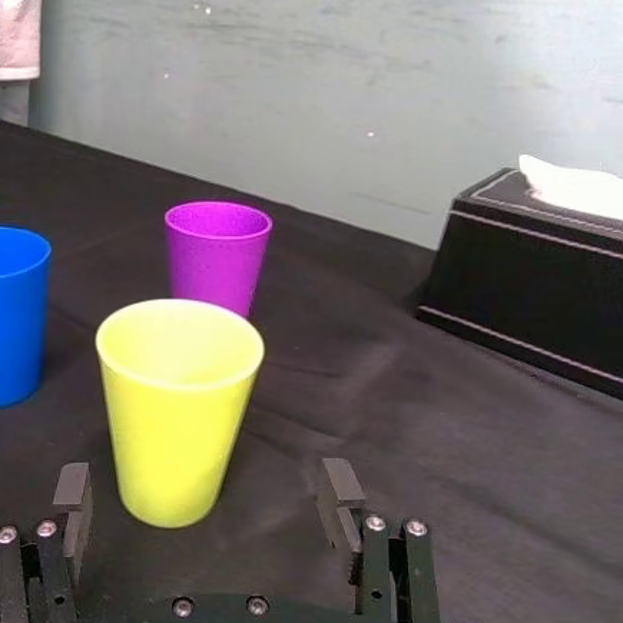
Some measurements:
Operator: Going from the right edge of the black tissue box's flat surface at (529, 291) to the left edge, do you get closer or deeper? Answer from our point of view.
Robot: deeper
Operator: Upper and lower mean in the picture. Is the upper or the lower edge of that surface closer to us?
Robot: upper
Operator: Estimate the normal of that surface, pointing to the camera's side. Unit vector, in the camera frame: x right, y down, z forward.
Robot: (-0.49, 0.33, -0.81)
